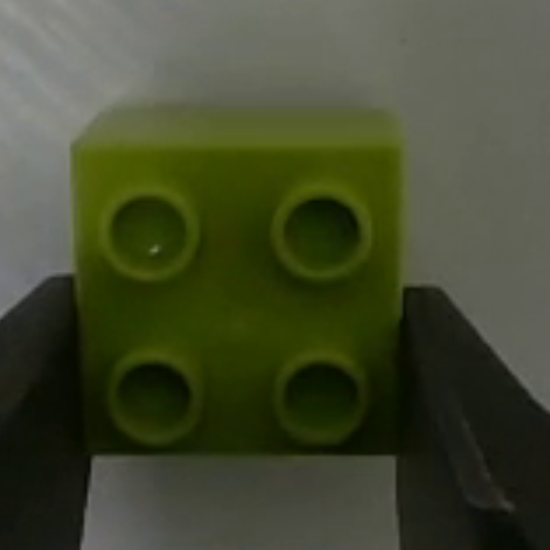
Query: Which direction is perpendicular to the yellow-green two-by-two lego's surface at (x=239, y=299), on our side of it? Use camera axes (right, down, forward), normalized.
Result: x=-0.02, y=0.27, z=-0.96
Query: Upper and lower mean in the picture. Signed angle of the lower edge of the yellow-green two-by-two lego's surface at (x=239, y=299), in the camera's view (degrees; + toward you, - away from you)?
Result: -17
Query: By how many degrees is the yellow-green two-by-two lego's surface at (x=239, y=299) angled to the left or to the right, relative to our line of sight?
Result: 3° left
